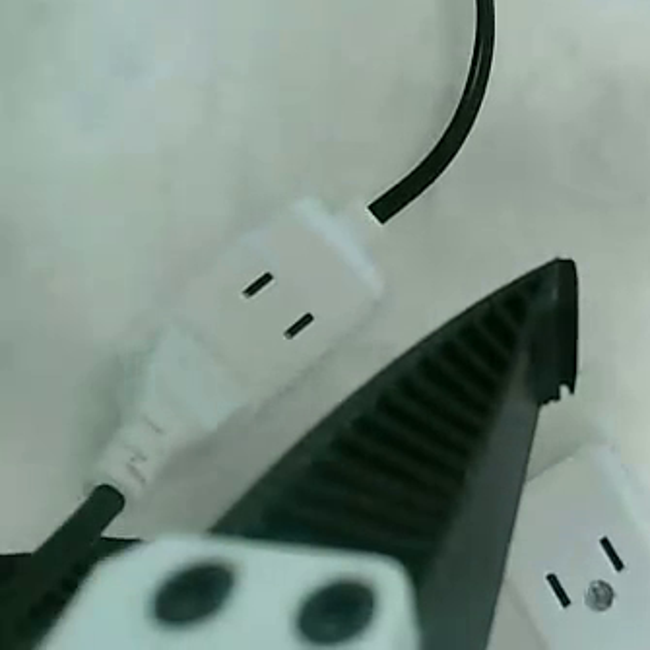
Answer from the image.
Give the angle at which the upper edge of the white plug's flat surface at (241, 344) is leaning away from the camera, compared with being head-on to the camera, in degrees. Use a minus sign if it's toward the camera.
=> 6
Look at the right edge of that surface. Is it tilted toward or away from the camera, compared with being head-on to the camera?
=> Toward.
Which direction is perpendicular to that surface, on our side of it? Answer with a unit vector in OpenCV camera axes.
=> x=-0.38, y=-0.10, z=-0.92
